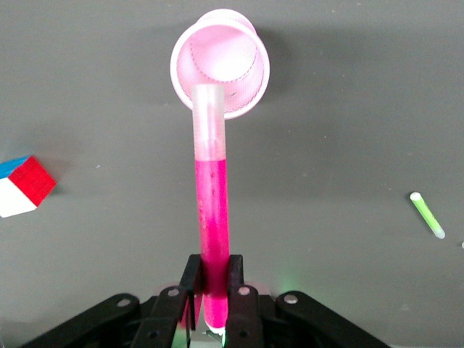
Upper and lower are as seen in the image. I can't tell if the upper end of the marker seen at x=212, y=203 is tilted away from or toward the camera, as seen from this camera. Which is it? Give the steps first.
Ends: upper x=206, y=82; lower x=218, y=334
Axis, lower to upper (right, down, forward): x=-0.04, y=-0.99, z=-0.11
Result: toward
